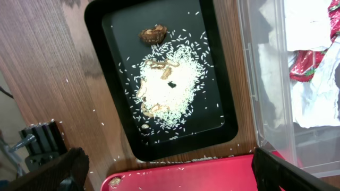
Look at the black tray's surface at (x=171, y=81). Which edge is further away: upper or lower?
Lower

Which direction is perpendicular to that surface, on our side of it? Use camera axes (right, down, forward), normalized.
x=0.01, y=0.23, z=-0.97

